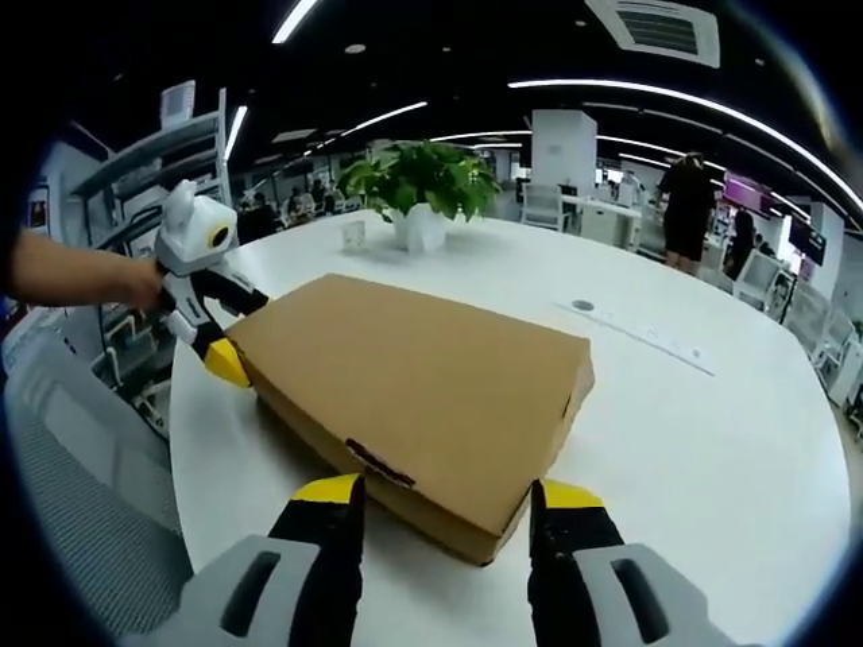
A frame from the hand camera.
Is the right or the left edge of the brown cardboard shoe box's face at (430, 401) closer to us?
right
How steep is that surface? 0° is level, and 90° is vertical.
3°
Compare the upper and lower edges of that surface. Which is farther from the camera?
upper
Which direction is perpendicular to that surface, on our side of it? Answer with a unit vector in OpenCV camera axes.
x=-0.10, y=-0.85, z=-0.51
